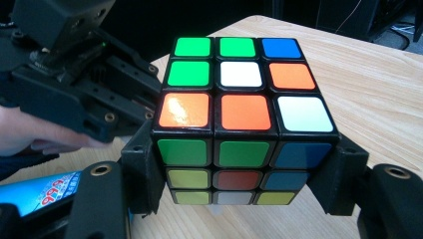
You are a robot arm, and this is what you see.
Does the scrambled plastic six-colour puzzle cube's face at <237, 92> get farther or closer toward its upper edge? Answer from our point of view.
farther
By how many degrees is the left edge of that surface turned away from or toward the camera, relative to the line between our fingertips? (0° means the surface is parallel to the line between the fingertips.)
toward by 1°
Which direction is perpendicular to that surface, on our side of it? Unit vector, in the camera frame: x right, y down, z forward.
(0.02, -0.58, -0.81)
